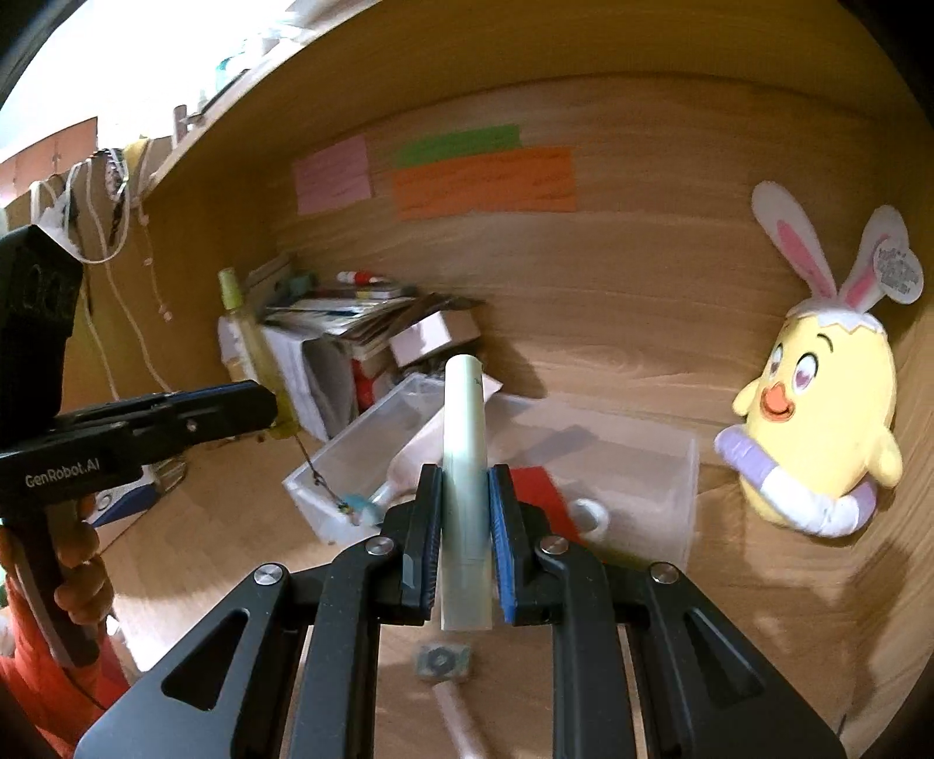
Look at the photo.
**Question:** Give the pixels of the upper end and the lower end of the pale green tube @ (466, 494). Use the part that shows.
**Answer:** (463, 355) and (467, 631)

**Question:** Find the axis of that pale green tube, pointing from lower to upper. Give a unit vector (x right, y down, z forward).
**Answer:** x=-0.02, y=-0.77, z=0.63

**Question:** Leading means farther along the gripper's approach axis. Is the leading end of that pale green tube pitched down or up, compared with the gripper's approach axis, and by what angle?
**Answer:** up by 37°

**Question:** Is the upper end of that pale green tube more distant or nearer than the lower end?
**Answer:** more distant

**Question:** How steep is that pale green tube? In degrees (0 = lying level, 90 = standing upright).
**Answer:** 20°

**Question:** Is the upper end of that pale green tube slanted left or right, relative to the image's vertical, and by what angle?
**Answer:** left by 1°

